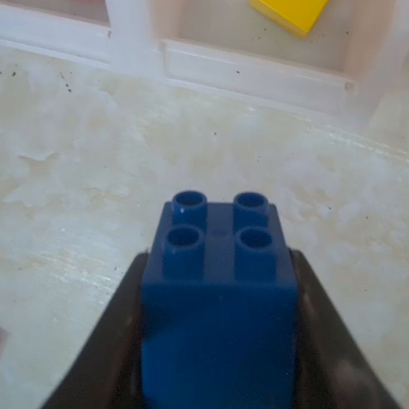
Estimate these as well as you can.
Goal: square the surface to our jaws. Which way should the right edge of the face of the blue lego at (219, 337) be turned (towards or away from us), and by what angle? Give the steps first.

Normal (right, down, forward): (-0.04, 0.44, -0.90)
Line between the fingertips: (1.00, 0.00, -0.02)
Result: Turn it away from us by 2 degrees.

